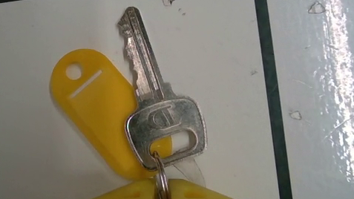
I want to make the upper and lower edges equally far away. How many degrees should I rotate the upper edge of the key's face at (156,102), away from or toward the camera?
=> Turn it 2 deg toward the camera.
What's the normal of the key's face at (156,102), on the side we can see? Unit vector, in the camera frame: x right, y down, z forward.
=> [0.04, -0.04, -1.00]
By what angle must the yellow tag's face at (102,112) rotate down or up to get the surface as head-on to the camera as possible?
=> Turn it 2 deg up.
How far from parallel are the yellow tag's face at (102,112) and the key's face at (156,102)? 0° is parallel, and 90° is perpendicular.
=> 3 deg.
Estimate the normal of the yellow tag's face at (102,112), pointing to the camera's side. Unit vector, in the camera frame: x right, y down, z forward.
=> [0.00, 0.00, -1.00]
